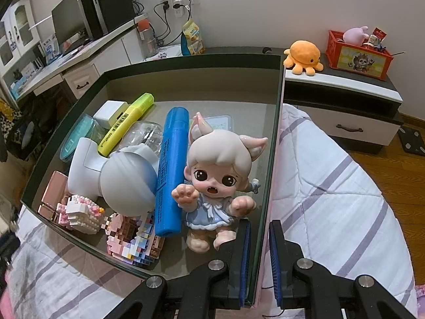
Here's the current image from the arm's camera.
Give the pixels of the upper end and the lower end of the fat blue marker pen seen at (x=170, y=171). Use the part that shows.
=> (x=181, y=106) and (x=165, y=236)
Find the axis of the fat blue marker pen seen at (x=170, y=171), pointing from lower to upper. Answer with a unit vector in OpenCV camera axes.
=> [0.02, -0.85, 0.52]
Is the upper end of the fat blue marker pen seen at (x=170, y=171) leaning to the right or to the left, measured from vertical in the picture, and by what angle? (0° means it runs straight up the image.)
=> To the right by 7 degrees
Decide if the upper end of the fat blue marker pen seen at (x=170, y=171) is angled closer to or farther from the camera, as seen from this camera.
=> Farther from the camera
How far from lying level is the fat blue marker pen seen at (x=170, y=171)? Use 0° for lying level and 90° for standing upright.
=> 6 degrees
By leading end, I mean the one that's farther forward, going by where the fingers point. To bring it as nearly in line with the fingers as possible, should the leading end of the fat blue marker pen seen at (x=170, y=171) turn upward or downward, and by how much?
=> Turn it downward by 49 degrees
